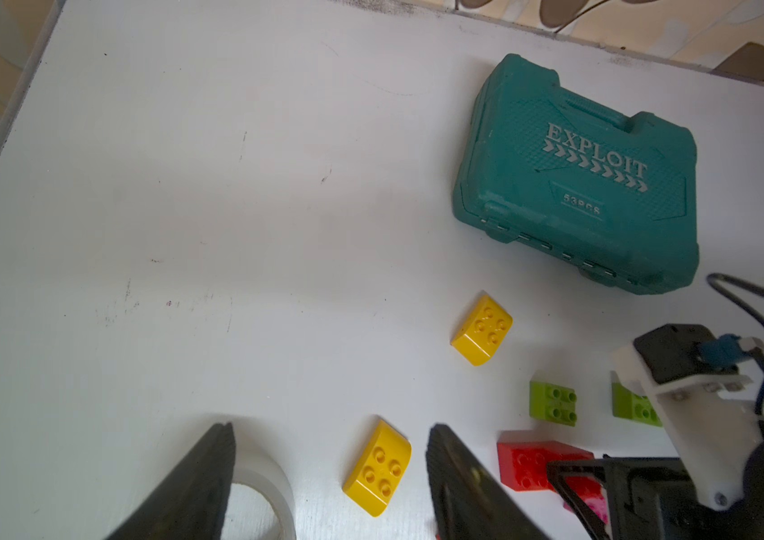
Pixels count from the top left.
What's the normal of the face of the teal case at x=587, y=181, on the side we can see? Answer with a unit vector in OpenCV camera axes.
x=0.28, y=-0.26, z=-0.93
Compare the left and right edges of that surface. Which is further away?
right
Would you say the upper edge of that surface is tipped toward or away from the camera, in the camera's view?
away
